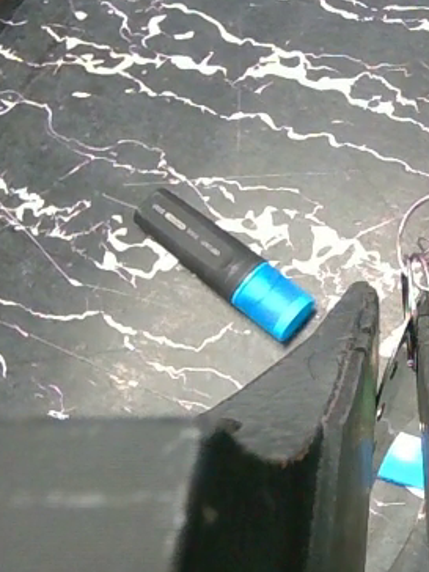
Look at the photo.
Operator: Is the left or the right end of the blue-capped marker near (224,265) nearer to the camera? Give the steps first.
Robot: Ends: right (301,326); left (144,200)
Axis, left to right (right, down, forward): (0.70, 0.59, -0.41)
Result: the right end
